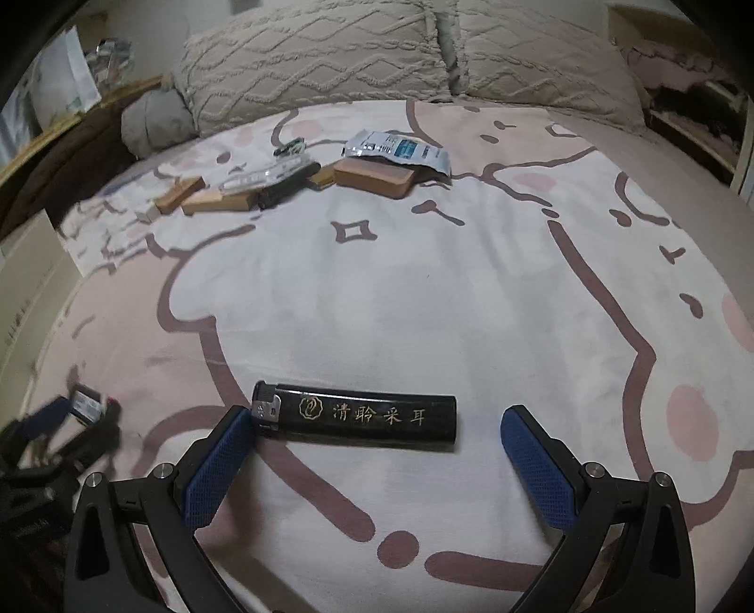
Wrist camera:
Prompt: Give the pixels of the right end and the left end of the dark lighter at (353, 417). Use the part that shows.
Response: (456, 423) and (251, 403)

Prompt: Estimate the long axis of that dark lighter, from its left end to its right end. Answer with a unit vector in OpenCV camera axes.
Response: [0.99, 0.04, -0.11]

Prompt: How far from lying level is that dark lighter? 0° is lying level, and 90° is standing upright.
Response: 2 deg

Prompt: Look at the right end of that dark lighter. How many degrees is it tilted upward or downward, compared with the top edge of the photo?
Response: 6 deg down

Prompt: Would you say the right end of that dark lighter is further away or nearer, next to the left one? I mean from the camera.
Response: nearer

